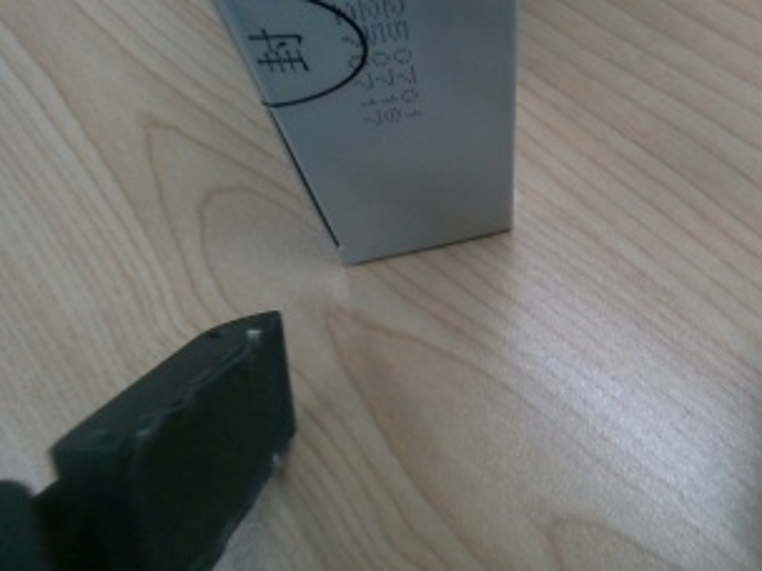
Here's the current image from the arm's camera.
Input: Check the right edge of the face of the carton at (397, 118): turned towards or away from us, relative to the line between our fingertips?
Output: Away
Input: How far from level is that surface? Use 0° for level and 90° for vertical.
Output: 90°
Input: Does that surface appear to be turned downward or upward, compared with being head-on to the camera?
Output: Down
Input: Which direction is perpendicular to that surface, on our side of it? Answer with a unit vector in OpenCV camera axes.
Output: [0.14, 0.86, -0.49]
